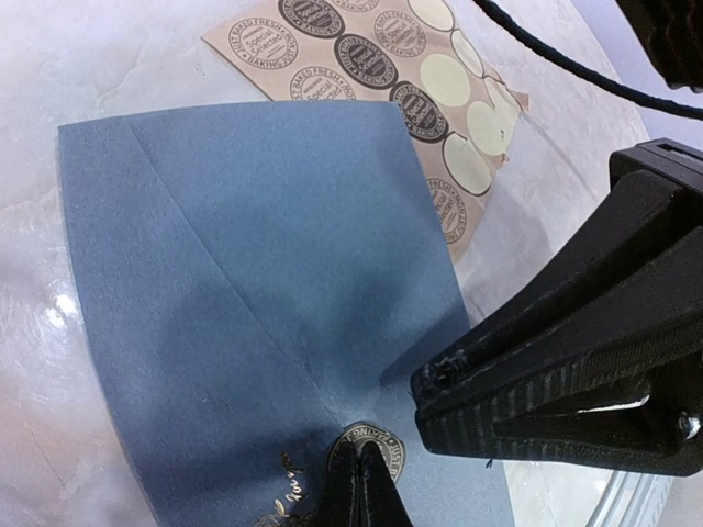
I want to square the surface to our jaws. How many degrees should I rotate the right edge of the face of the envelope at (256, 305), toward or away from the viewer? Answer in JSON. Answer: {"turn": "toward", "degrees": 29}
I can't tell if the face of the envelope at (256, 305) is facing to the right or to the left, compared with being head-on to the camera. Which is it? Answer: Right.
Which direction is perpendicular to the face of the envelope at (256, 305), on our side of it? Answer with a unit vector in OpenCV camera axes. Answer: [0.47, -0.20, -0.86]
